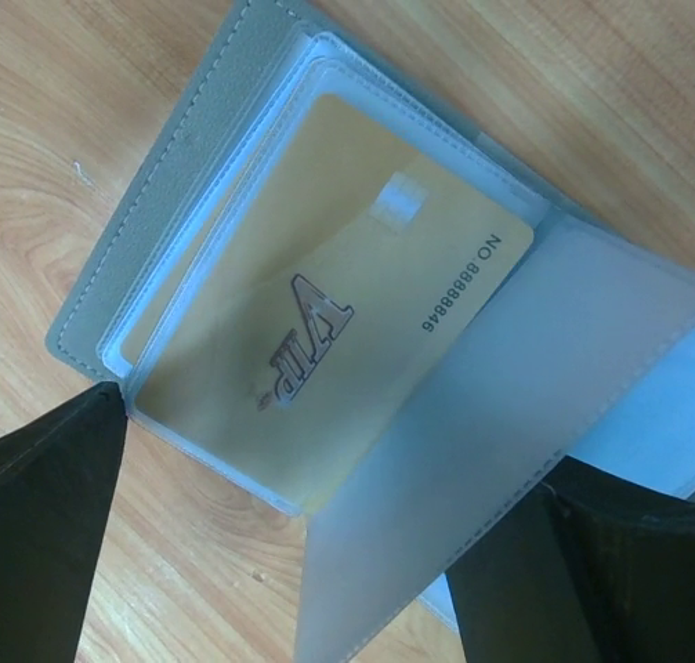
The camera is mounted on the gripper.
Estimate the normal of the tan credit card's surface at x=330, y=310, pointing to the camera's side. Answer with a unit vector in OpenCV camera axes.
x=0.00, y=0.29, z=-0.96
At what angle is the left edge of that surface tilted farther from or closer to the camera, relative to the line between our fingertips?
farther by 6°
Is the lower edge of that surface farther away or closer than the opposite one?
farther away
